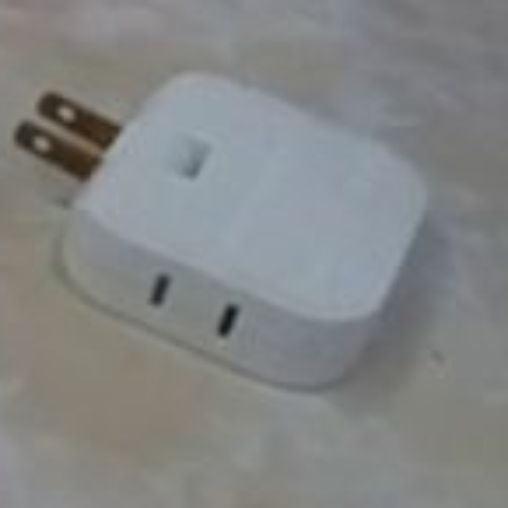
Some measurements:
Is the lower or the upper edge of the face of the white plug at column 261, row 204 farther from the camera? upper
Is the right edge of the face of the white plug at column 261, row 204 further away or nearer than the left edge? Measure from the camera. further away
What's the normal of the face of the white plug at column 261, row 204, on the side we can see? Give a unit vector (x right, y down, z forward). x=0.29, y=-0.77, z=-0.56
